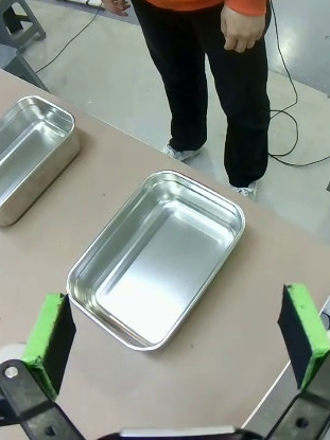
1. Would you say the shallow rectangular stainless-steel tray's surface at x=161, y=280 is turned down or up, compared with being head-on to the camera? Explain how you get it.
Normal (right, down, forward): x=-0.14, y=-0.44, z=-0.89
Result: up
